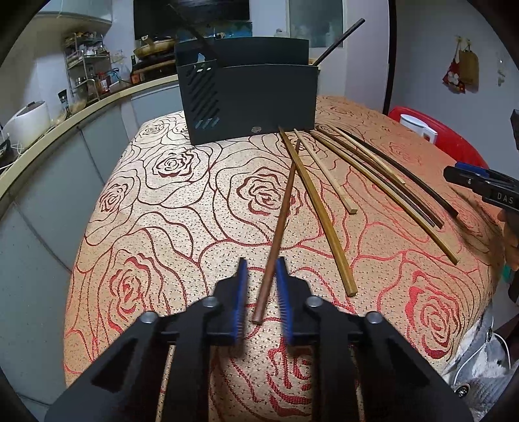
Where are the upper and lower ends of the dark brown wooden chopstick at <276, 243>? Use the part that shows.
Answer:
<294, 161> and <255, 324>
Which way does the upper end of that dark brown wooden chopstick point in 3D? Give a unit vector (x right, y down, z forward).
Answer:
(0.24, -0.67, 0.71)
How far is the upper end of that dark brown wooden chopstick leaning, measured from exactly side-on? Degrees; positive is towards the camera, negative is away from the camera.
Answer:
-46
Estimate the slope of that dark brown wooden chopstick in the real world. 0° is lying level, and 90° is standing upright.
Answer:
1 deg.
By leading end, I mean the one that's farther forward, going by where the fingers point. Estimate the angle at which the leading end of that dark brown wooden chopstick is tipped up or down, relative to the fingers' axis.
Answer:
Up by 30 deg.
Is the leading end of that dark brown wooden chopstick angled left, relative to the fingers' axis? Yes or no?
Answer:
No.
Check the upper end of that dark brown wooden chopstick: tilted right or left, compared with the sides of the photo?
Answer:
Right.
